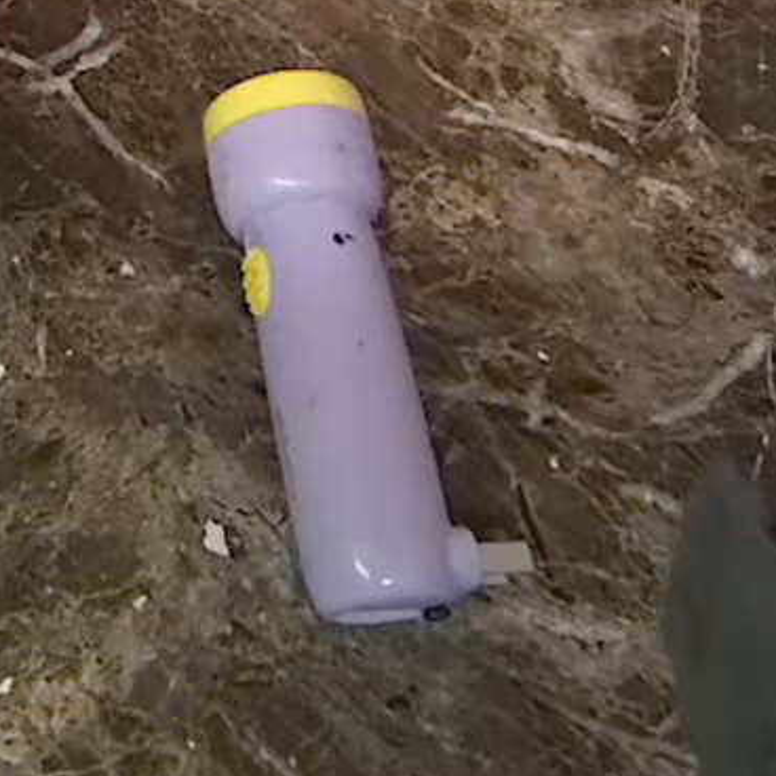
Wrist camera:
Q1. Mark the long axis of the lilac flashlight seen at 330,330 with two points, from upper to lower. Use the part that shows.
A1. 269,74 and 399,623

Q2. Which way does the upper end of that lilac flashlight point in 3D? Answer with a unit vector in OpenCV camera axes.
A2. x=-0.22, y=-0.95, z=0.23

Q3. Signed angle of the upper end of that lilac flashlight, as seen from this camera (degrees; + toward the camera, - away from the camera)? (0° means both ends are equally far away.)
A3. -16

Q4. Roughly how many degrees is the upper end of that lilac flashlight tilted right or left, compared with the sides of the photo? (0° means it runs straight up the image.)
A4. 13° left.

